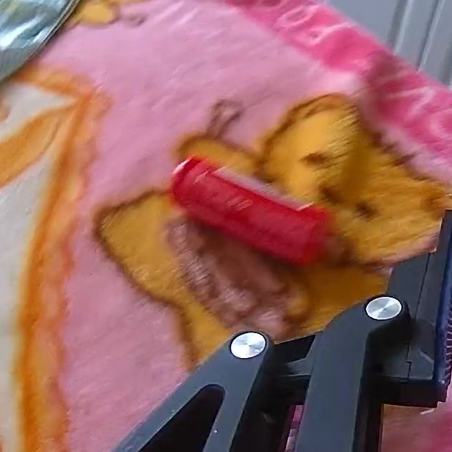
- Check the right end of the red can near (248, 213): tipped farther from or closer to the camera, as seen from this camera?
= closer
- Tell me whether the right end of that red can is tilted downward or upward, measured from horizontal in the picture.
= down
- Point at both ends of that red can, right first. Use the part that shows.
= (325, 249) and (173, 173)
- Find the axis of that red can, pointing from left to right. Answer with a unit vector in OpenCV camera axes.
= x=0.83, y=0.40, z=-0.39
